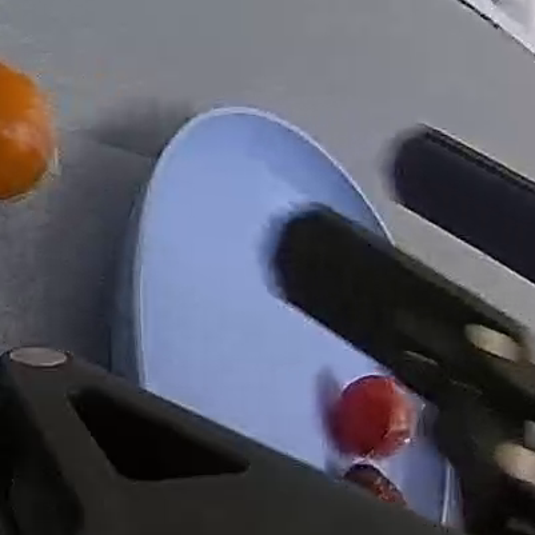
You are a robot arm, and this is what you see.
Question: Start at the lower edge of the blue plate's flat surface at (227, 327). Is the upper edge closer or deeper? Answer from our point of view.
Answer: deeper

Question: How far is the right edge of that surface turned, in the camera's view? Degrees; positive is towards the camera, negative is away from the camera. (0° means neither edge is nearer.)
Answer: -53

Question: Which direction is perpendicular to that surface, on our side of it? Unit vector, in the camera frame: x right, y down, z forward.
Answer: x=0.79, y=-0.30, z=-0.53

